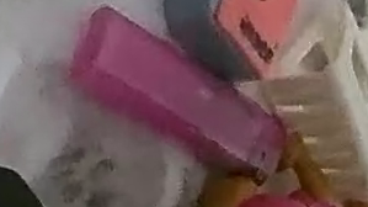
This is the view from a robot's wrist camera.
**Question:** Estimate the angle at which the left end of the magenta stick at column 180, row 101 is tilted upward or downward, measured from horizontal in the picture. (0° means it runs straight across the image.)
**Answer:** Upward by 32 deg.

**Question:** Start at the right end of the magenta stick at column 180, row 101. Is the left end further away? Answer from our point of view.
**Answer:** No.

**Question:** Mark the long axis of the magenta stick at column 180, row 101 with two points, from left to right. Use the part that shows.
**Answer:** column 78, row 38 and column 278, row 165

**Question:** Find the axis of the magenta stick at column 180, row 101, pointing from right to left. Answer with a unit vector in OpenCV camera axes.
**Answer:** x=-0.65, y=-0.39, z=-0.65

